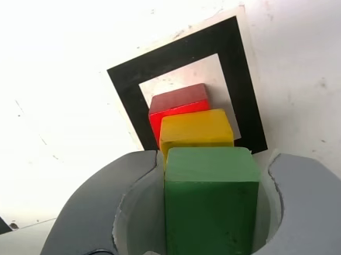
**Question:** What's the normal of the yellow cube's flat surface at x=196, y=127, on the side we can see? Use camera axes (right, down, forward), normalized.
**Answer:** (-0.12, -0.91, -0.40)

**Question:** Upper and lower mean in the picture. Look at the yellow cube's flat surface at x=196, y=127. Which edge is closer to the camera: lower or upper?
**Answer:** Lower.

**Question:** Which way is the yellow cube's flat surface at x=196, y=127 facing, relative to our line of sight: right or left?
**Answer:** Left.

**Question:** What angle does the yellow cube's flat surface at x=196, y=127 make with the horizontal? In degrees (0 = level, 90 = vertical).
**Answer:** 89°.

